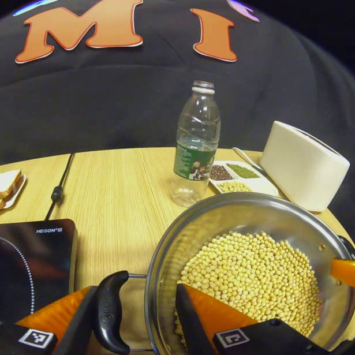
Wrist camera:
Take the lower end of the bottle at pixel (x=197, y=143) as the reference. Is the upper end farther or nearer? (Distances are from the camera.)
nearer
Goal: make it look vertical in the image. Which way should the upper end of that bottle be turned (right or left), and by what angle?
turn it left by 8 degrees
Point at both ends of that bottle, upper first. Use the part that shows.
(x=203, y=81) and (x=185, y=206)
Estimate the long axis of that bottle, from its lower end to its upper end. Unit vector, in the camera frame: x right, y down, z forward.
x=0.13, y=-0.91, z=-0.40
